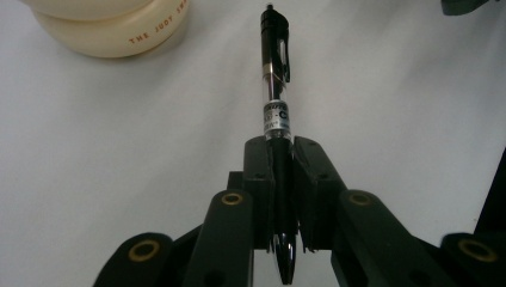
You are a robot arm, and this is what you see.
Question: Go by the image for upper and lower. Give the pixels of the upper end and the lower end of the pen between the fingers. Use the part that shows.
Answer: (271, 5) and (286, 284)

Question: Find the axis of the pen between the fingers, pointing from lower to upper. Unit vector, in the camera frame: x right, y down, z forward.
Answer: x=-0.01, y=-0.93, z=0.36

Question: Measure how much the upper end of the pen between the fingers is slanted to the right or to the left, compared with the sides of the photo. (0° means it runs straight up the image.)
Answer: Left by 3 degrees

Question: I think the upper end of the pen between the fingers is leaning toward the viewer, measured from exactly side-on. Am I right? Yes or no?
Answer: No

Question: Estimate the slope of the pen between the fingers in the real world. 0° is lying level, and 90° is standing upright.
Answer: 2 degrees

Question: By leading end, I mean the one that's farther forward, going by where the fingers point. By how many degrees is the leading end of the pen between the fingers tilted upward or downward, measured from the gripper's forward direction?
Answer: Up by 51 degrees

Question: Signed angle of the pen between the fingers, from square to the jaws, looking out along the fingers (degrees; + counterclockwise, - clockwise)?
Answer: 1

